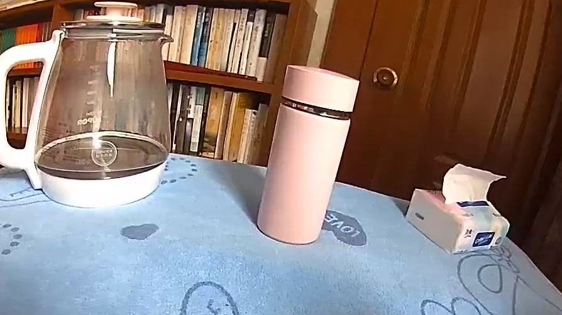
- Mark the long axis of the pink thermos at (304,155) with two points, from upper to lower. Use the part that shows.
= (320,68) and (287,243)
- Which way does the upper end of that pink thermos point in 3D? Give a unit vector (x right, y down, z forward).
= x=0.16, y=-0.95, z=-0.27
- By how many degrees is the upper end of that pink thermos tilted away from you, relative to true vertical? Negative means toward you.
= -1
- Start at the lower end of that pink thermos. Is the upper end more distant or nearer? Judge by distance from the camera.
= nearer
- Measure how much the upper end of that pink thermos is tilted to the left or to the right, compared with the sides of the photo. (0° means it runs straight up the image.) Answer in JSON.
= {"direction": "right", "degrees": 11}
